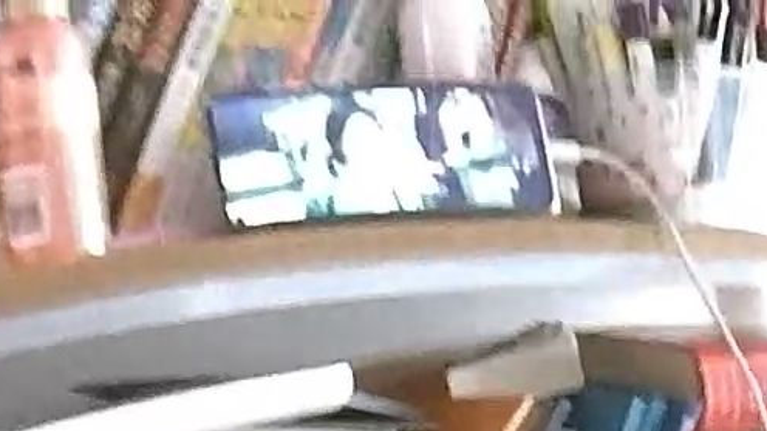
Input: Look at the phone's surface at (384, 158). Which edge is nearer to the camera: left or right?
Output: left
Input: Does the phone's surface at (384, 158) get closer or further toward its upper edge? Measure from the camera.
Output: further
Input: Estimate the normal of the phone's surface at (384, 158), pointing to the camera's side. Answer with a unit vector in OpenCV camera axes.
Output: (0.28, -0.34, -0.90)
